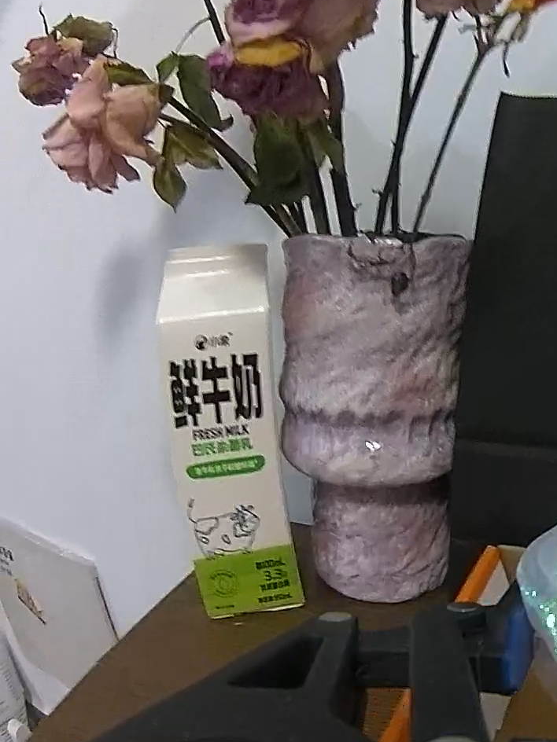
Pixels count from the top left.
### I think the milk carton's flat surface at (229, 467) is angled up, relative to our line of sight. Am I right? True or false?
false

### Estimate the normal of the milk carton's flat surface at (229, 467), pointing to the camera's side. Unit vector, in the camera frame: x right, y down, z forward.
(0.03, 0.20, -0.98)

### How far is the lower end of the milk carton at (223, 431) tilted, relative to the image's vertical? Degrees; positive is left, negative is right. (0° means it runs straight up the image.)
-6

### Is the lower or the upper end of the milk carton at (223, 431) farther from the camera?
the lower end

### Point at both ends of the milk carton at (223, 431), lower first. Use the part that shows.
(254, 614) and (218, 246)

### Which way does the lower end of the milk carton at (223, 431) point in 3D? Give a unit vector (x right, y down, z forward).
(0.05, 0.98, 0.18)

